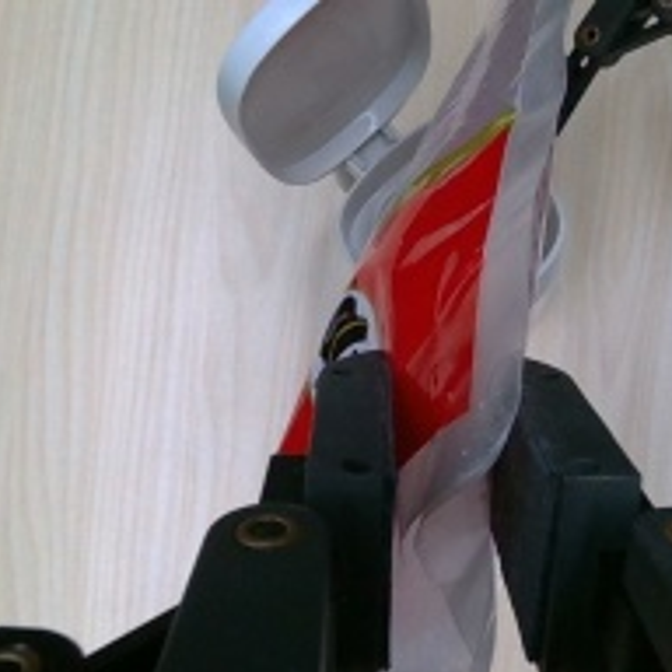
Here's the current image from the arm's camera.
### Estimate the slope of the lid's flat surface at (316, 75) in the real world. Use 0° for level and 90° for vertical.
87°

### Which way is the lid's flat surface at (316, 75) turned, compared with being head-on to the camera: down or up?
down

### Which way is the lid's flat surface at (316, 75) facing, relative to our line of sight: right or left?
right

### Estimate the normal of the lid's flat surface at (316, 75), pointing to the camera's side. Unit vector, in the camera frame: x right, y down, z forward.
x=0.63, y=0.70, z=-0.33

